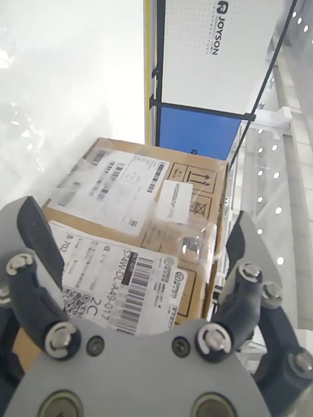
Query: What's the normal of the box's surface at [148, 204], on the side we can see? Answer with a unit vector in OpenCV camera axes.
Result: (0.08, -0.59, -0.80)
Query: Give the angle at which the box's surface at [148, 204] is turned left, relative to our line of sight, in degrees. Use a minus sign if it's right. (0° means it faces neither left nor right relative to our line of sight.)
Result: -3
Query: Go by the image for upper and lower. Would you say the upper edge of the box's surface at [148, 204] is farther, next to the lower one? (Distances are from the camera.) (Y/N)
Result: Y
